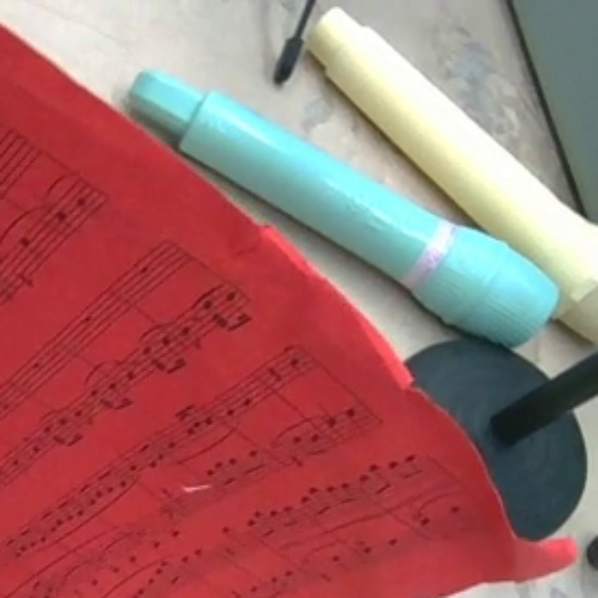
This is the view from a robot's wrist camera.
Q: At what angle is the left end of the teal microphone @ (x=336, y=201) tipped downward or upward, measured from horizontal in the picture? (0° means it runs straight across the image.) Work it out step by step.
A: Ends: left (x=134, y=83); right (x=544, y=324)
Result: up by 30°
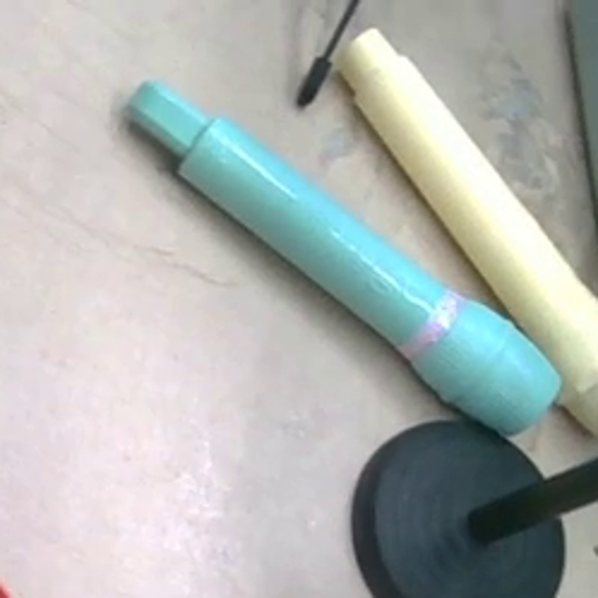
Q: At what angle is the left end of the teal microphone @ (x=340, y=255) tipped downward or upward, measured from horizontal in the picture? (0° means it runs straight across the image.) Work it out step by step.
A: Ends: left (x=135, y=94); right (x=542, y=416)
Result: up by 38°
